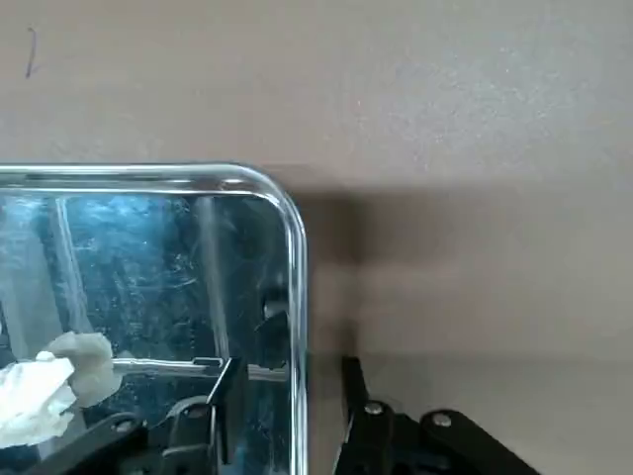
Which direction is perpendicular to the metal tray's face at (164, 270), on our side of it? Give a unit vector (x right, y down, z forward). [-0.19, 0.23, -0.96]
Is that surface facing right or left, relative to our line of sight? left
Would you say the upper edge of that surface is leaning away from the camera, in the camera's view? no
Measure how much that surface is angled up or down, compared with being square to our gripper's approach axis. down by 7 degrees
